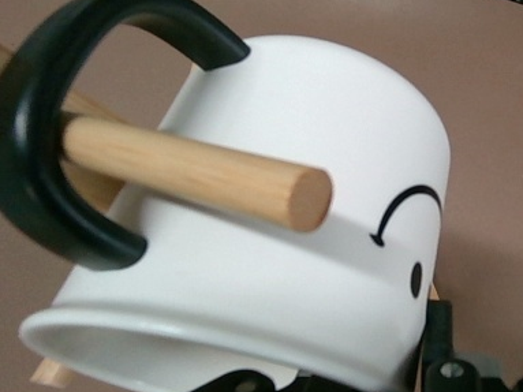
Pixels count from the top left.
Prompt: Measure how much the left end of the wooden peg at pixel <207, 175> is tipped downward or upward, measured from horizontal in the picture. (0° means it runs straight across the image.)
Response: 16° up

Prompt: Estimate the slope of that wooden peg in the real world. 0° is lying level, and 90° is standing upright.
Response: 12°

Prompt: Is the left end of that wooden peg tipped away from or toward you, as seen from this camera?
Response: away

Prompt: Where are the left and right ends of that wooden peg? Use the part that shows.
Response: <62, 135> and <328, 209>

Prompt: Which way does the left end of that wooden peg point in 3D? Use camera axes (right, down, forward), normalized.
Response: [-0.79, -0.24, 0.56]

